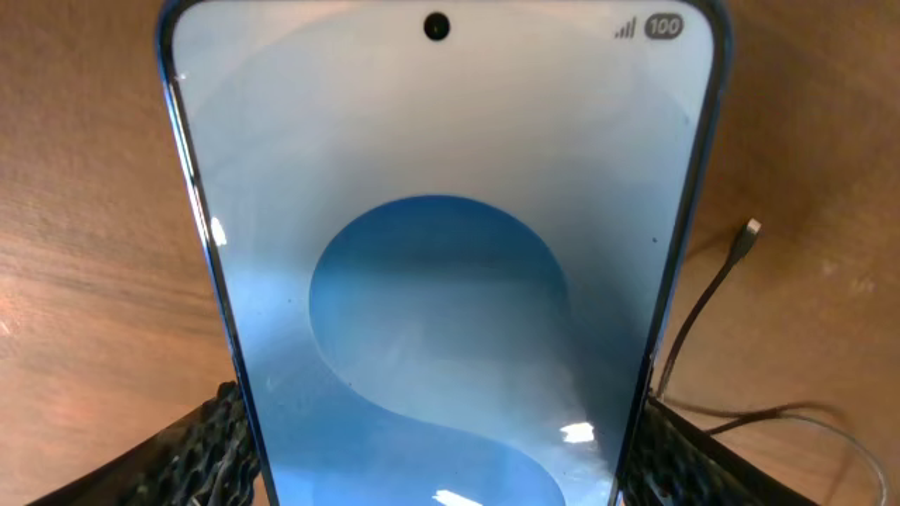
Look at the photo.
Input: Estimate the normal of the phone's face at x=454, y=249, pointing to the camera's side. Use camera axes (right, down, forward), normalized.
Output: [-0.02, 0.39, -0.92]
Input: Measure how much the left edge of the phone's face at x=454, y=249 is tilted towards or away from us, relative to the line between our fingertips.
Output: 1 deg away from us
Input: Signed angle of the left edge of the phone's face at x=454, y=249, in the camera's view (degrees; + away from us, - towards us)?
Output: 1
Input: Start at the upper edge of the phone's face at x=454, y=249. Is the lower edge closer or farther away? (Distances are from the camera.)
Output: farther away
